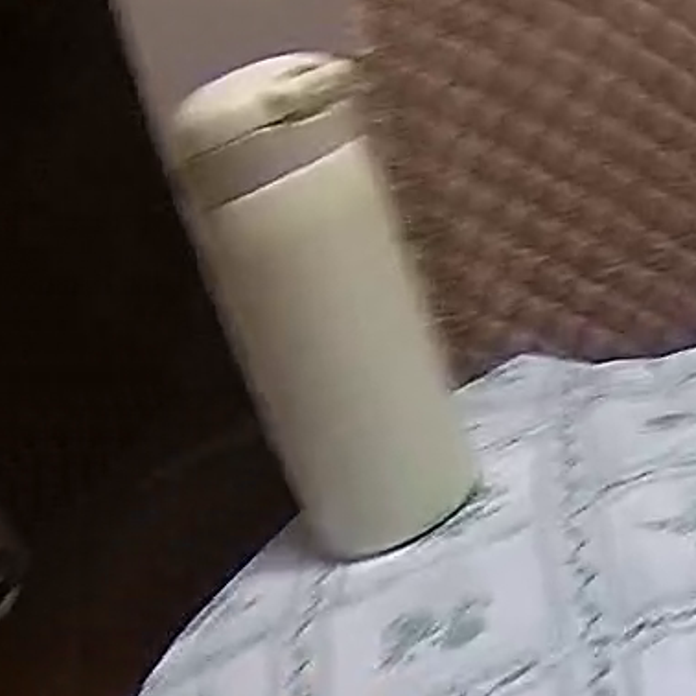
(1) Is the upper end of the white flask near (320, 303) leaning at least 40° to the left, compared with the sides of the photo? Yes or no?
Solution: no
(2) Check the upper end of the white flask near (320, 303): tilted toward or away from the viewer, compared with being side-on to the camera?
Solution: toward
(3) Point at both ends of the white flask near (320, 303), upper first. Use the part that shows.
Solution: (250, 62) and (406, 545)
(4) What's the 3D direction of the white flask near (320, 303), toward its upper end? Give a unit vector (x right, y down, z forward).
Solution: x=-0.36, y=-0.90, z=-0.26
